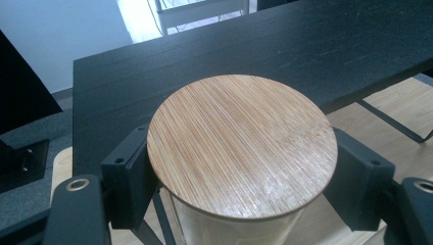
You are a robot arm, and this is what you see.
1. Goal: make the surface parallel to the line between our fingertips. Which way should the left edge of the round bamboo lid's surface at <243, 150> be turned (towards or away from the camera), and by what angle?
Turn it towards the camera by 1 degree.
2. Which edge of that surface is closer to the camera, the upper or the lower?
Lower.
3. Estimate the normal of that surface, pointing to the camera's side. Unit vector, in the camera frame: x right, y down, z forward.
x=-0.02, y=-0.67, z=-0.74
